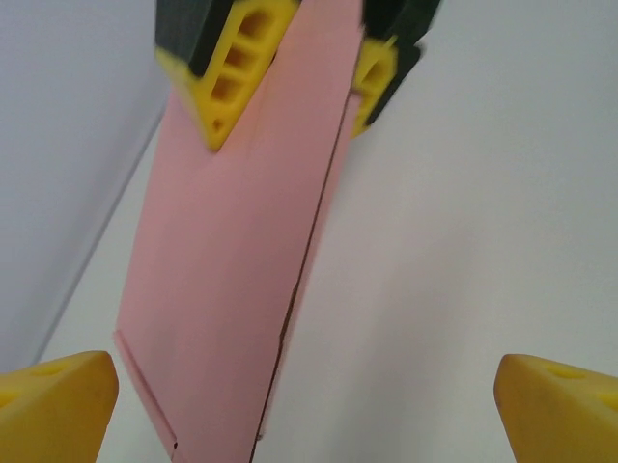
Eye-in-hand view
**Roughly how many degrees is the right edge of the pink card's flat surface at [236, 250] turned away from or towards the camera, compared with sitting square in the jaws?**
46° towards

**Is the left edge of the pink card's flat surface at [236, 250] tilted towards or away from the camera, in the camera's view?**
away

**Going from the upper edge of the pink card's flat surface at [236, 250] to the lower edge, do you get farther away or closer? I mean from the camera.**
closer

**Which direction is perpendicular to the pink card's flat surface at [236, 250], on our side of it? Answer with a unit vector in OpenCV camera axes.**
(-0.73, -0.15, -0.67)

